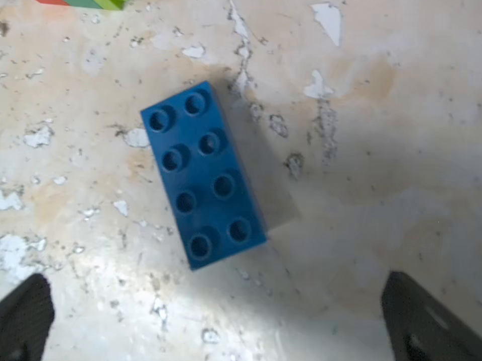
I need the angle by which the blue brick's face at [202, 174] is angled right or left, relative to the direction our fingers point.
14 degrees left
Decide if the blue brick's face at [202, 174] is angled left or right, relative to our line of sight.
Left
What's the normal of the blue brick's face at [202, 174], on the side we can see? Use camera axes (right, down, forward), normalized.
x=-0.10, y=0.03, z=-0.99
